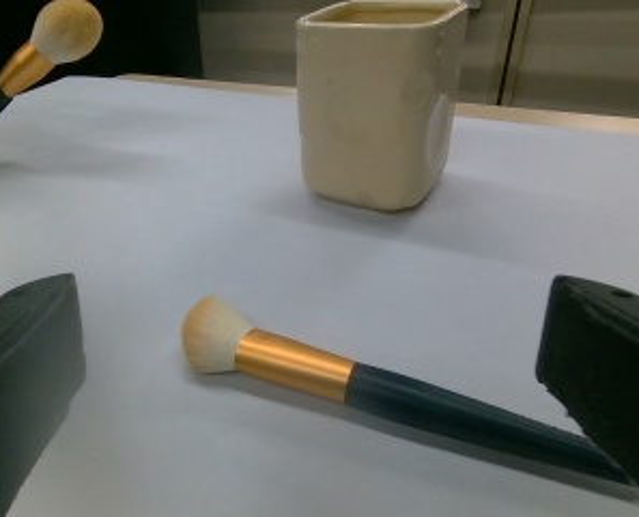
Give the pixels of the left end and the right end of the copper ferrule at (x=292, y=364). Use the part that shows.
(x=237, y=346) and (x=349, y=381)
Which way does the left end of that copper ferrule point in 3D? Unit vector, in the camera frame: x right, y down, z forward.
(-0.95, -0.21, 0.25)
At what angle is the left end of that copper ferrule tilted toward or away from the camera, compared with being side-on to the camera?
14 deg away from the camera
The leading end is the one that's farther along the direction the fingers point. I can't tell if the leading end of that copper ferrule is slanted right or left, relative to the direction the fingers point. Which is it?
left
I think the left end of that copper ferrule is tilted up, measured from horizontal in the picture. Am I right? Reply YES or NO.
YES
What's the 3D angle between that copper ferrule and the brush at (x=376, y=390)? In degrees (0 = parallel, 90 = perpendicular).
0 deg
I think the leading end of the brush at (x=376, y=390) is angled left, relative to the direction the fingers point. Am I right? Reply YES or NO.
YES
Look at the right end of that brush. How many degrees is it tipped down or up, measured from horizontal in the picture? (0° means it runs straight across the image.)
18 deg down
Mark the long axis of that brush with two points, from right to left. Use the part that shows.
(x=631, y=471) and (x=181, y=328)
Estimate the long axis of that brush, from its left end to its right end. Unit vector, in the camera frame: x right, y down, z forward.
(0.95, 0.22, -0.24)
